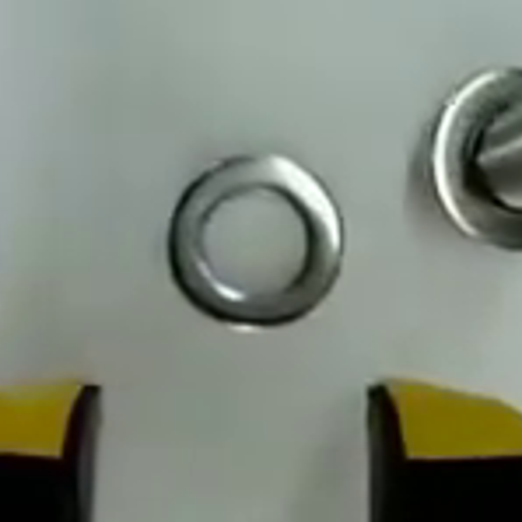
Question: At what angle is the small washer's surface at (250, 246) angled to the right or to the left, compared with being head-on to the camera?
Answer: 0 degrees

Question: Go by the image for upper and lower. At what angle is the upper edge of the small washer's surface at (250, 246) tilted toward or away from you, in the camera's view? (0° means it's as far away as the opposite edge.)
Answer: 0 degrees

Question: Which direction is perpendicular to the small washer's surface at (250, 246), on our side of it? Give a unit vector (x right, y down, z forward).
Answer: (0.01, 0.01, -1.00)

